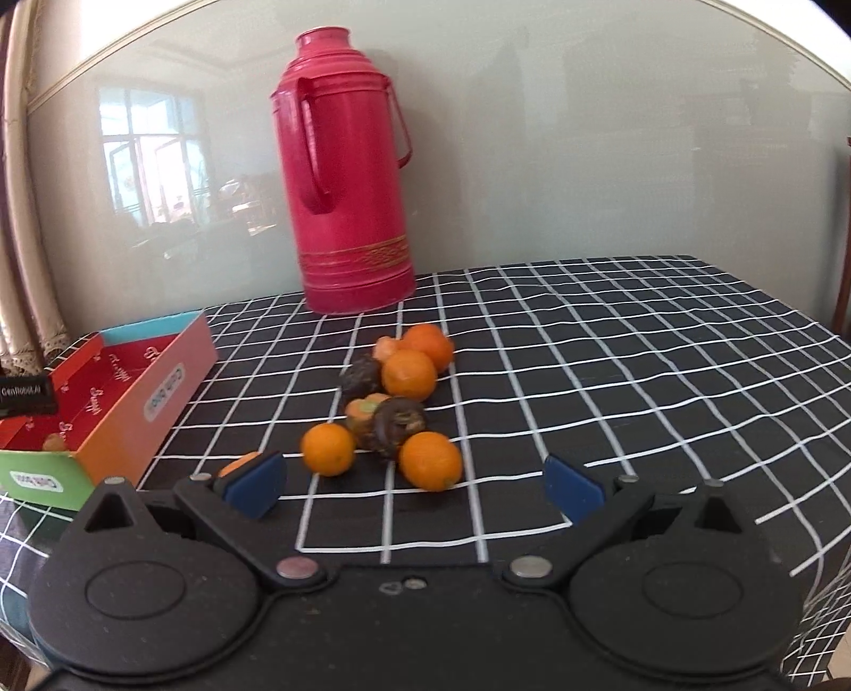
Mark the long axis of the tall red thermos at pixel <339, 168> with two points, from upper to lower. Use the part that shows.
<329, 26> and <355, 314>

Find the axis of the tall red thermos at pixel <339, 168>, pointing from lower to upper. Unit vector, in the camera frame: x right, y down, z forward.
x=-0.04, y=-0.89, z=-0.46

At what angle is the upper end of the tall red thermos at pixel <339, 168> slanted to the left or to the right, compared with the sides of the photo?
5 degrees left

